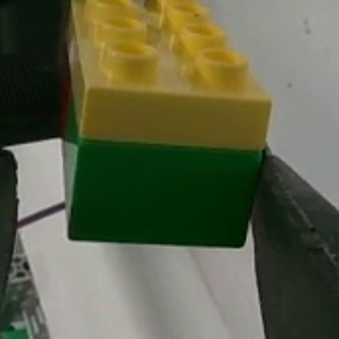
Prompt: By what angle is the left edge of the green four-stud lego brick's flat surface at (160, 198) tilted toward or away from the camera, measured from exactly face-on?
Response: toward by 4°

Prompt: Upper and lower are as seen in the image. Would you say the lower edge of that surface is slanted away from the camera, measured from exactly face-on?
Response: yes

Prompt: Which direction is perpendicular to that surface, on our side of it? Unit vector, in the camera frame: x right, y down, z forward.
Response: (0.07, 0.46, -0.88)

